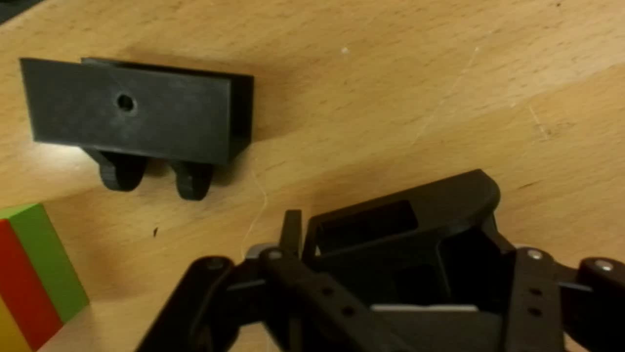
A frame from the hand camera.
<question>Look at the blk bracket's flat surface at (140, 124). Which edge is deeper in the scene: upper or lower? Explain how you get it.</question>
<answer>Normal (right, down, forward): x=-0.06, y=0.36, z=-0.93
Result: The lower edge</answer>
